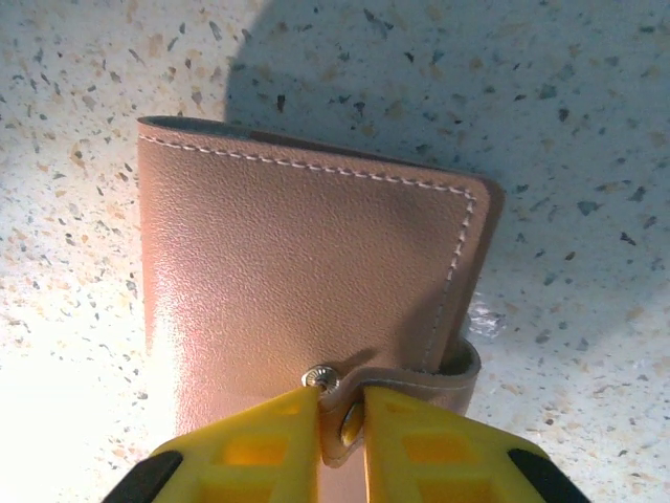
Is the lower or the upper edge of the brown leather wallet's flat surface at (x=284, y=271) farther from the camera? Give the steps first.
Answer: Normal (right, down, forward): [-0.12, 0.39, -0.92]
Result: Lower
